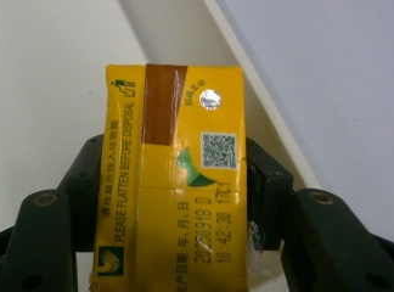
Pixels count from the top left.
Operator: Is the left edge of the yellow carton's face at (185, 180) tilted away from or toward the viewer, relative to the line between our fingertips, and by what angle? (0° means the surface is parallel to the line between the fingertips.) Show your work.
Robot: Normal (right, down, forward): (0.13, -0.20, -0.97)
Line between the fingertips: (0.99, 0.01, 0.17)
Result: Away by 2°.
